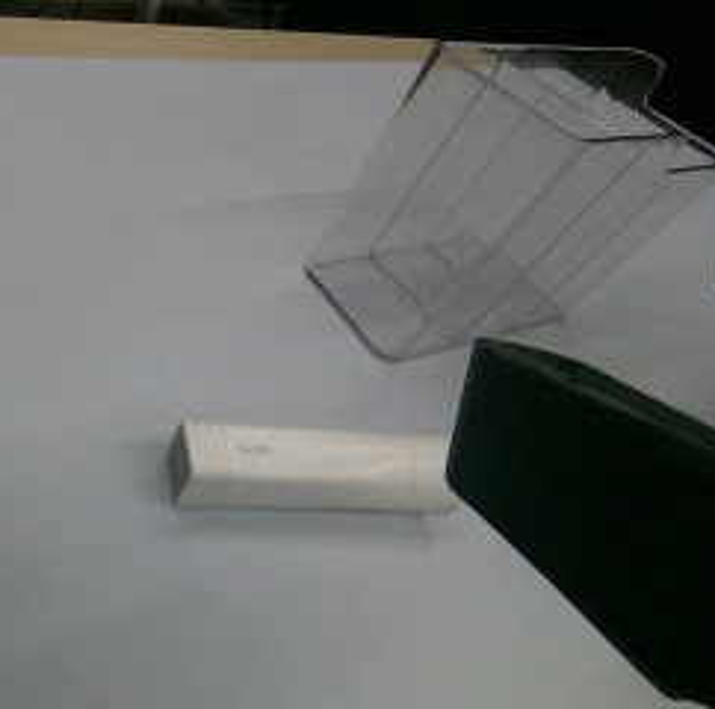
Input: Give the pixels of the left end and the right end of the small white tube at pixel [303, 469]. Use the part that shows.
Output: [169, 464] and [455, 476]
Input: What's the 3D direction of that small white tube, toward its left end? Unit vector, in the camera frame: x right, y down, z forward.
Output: (-0.84, -0.07, -0.53)
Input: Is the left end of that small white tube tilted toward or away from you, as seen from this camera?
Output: toward
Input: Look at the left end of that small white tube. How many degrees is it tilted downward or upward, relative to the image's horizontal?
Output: up by 2 degrees
